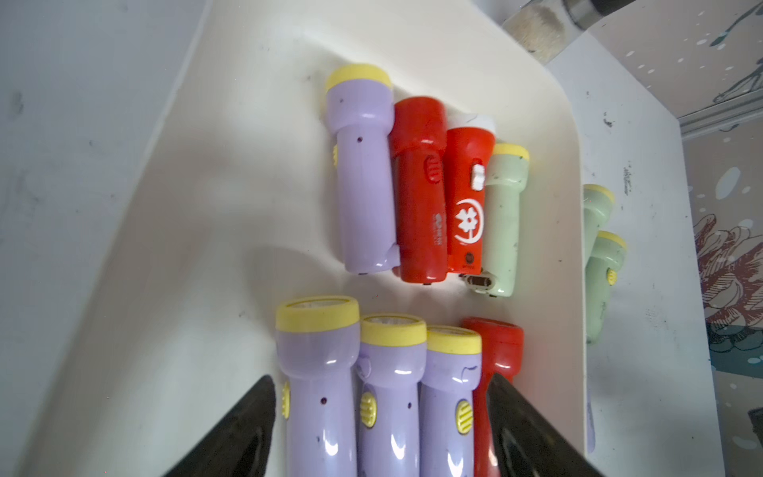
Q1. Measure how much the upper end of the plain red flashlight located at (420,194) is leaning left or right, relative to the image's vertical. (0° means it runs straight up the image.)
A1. Left by 3°.

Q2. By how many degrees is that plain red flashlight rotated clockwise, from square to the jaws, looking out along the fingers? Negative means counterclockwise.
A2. -2

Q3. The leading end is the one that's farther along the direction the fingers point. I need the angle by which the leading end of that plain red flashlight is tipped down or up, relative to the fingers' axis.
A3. Up by 59°.

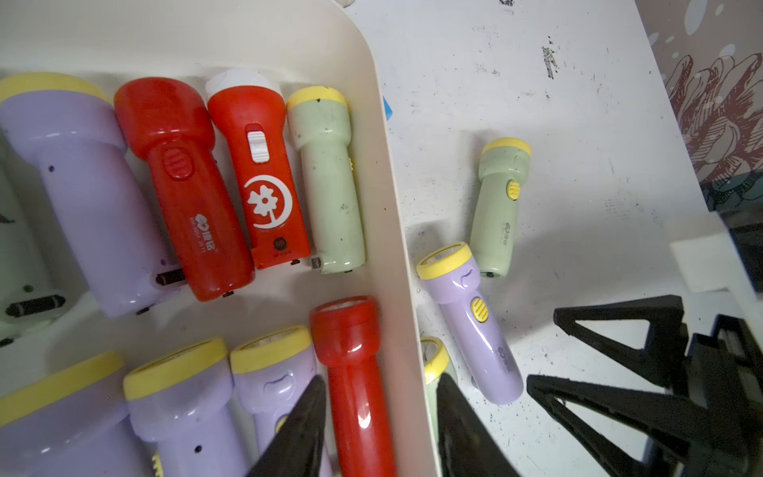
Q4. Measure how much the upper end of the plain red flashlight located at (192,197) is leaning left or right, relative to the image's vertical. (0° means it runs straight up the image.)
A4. Left by 19°.

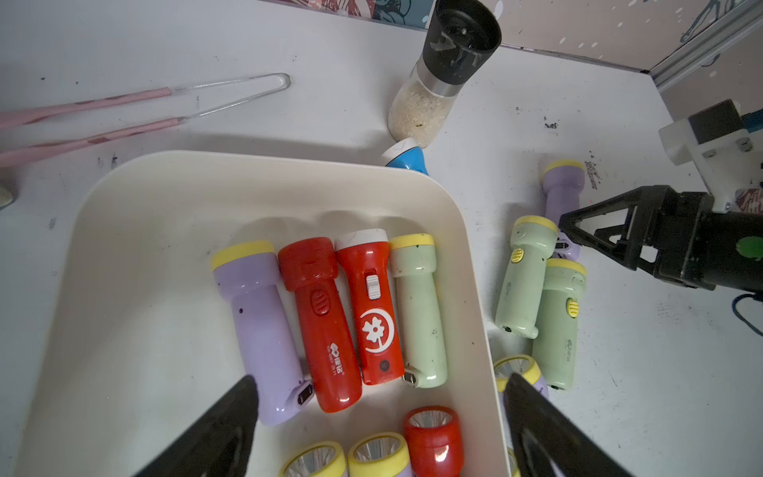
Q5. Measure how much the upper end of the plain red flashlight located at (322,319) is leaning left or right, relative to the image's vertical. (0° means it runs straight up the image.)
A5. Left by 13°.

